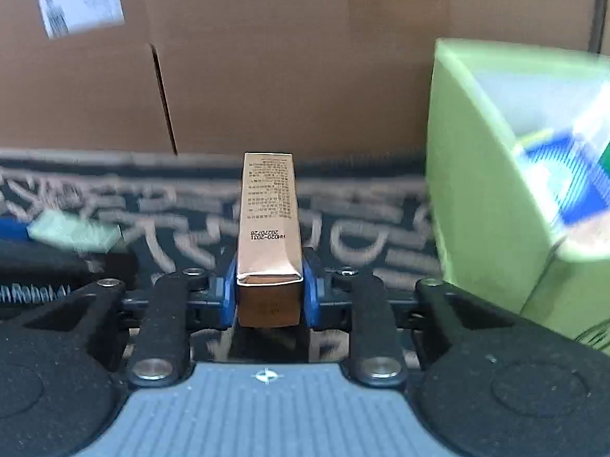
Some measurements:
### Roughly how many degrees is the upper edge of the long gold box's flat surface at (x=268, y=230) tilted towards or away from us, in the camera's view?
Away by 50°

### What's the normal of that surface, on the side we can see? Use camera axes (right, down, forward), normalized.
[0.05, -0.77, -0.63]

